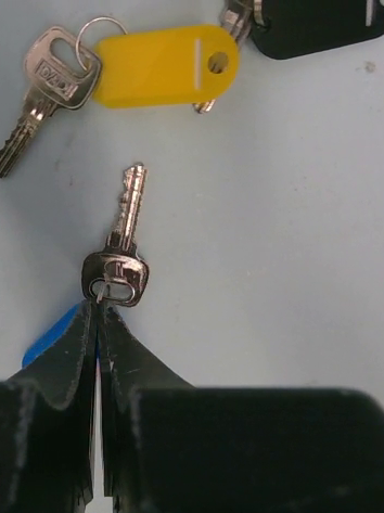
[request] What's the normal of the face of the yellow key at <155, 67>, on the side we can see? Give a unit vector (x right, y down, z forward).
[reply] [-0.10, 0.22, -0.97]
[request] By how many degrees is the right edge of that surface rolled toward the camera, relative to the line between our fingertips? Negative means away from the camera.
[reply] 17
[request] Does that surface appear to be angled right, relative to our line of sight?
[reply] No.
